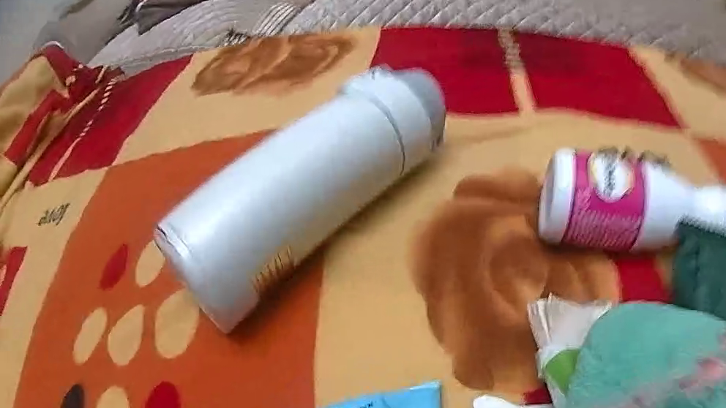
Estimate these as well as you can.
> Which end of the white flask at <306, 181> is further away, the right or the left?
the right end
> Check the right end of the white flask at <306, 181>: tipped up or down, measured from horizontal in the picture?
up
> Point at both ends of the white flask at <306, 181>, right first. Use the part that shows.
<441, 88> and <187, 294>
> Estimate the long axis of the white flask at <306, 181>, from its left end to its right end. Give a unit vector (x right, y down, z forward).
(0.69, -0.57, 0.45)
